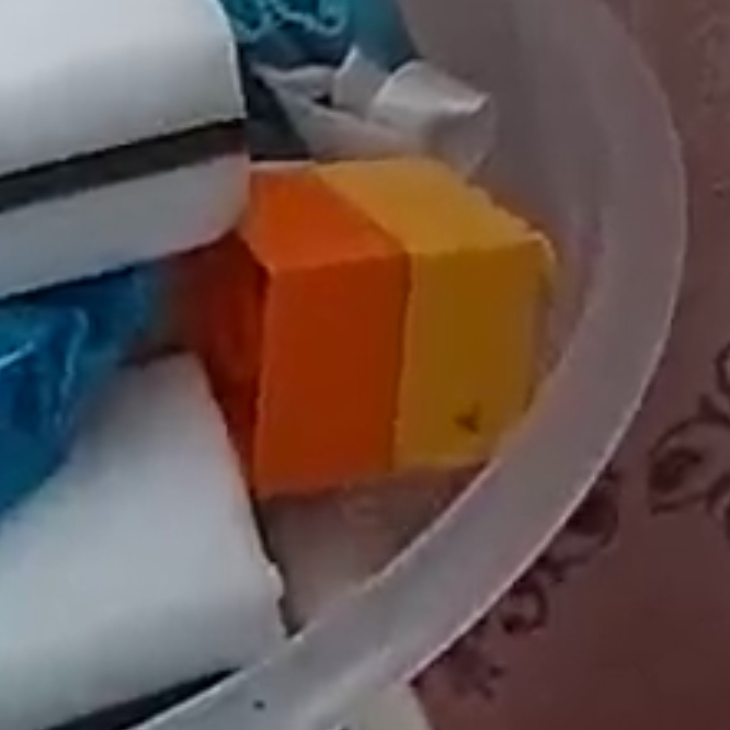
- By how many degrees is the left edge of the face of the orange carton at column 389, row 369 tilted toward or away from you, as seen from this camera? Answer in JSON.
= {"direction": "toward", "degrees": 21}
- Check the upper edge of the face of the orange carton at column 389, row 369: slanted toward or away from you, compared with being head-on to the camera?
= Toward
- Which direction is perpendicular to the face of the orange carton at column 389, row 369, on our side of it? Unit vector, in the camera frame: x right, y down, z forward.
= [0.32, 0.36, -0.88]
